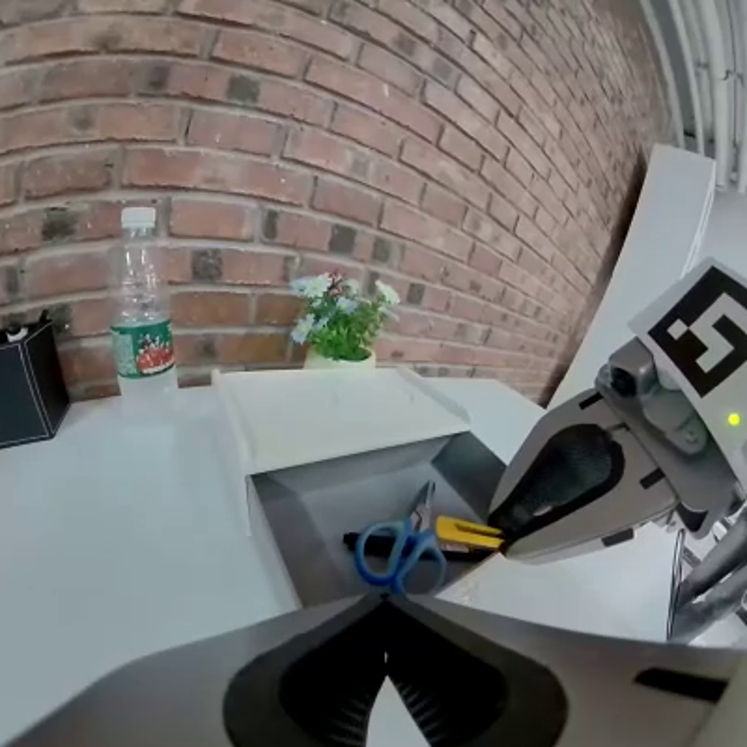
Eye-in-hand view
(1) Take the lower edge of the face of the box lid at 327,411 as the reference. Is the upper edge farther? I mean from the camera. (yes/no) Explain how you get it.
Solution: Normal (right, down, forward): [0.25, -0.90, -0.35]
Result: yes
